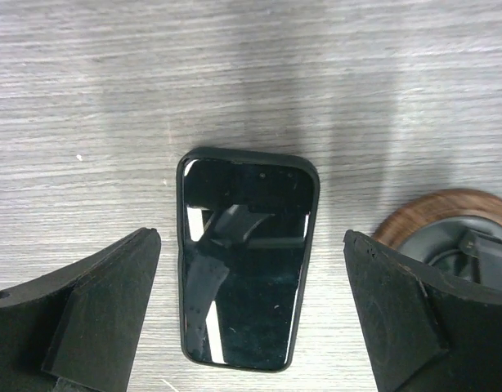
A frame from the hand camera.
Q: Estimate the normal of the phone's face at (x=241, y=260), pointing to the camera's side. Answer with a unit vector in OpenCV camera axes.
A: x=-0.09, y=0.37, z=-0.92
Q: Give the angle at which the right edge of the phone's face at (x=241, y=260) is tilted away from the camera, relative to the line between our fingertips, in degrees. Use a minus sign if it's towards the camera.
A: -5
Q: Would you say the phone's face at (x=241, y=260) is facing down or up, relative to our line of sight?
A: Down
